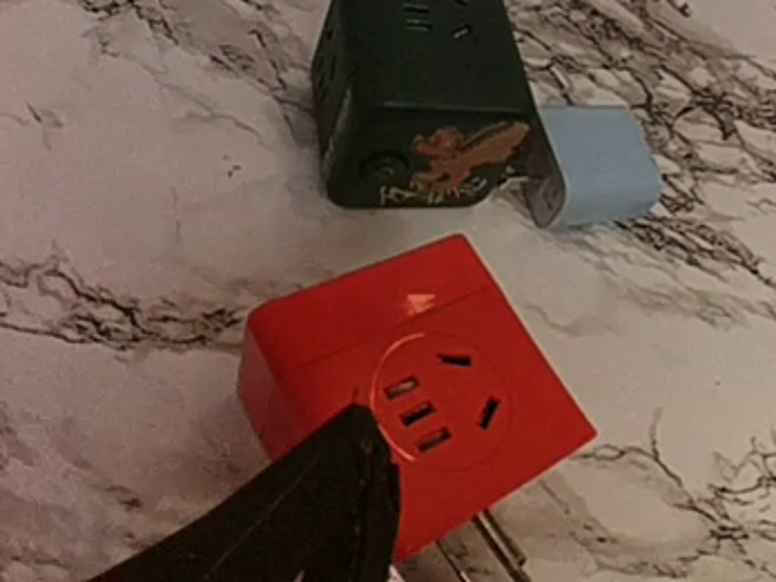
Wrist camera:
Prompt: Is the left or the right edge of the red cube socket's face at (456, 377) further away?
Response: right

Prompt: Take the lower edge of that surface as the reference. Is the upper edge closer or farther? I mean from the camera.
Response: farther

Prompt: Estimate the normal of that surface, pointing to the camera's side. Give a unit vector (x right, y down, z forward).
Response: (0.24, -0.42, -0.88)

